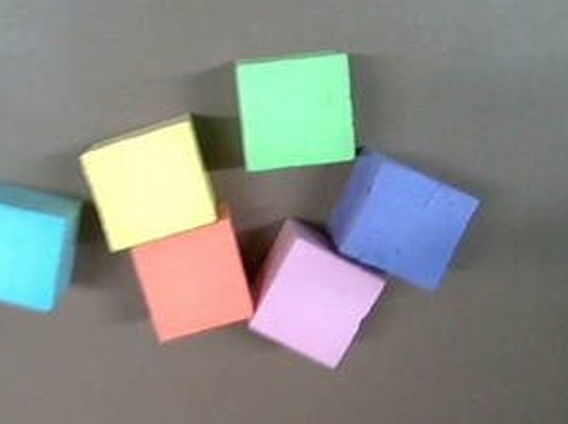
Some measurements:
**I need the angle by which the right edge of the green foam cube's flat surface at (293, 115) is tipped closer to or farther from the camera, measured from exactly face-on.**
farther by 6 degrees

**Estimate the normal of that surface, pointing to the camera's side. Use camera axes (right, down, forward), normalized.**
(0.09, 0.18, -0.98)

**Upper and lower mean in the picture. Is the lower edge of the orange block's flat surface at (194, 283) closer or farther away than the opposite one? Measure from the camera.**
farther away

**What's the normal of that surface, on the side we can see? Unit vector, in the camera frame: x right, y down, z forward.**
(0.10, 0.20, -0.98)

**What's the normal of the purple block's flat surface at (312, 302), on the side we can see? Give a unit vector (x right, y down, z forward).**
(0.08, 0.18, -0.98)

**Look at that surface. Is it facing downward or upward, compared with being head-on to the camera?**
down

